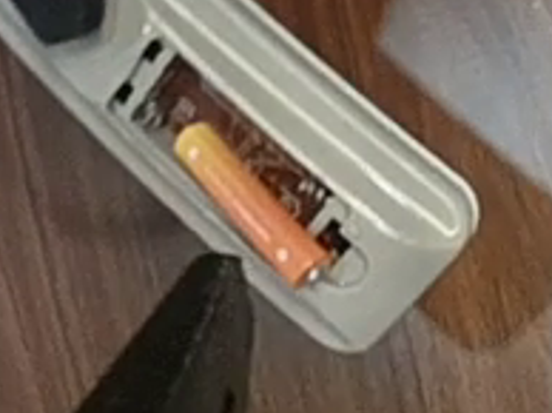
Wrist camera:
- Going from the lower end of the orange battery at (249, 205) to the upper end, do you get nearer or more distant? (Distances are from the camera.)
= more distant
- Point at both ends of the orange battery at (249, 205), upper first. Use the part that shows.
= (186, 130) and (314, 278)
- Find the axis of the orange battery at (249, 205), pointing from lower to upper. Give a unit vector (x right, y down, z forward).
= [-0.64, -0.75, 0.17]
